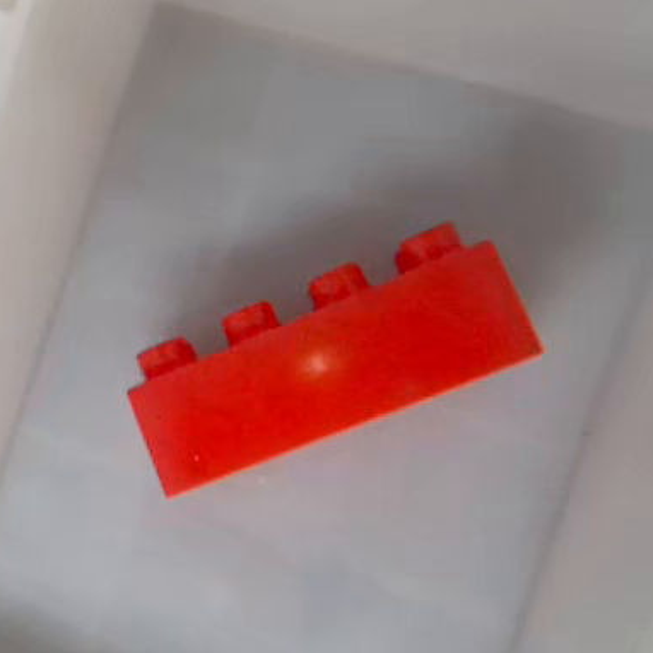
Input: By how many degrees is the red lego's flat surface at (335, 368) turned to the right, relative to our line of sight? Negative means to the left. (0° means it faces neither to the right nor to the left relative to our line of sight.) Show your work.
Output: Normal (right, down, forward): x=0.03, y=-0.04, z=-1.00
Result: 2
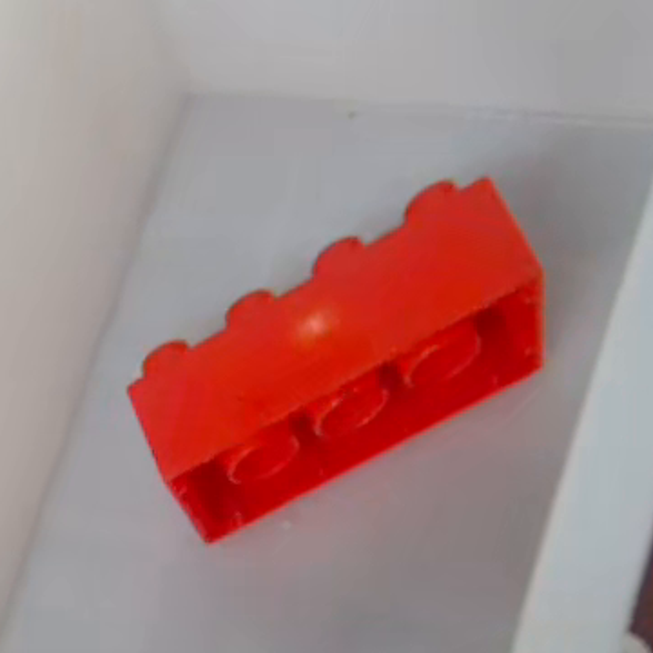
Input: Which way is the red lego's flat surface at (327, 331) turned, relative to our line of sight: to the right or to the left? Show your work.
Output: Normal (right, down, forward): x=-0.16, y=-0.45, z=-0.88
Result: left
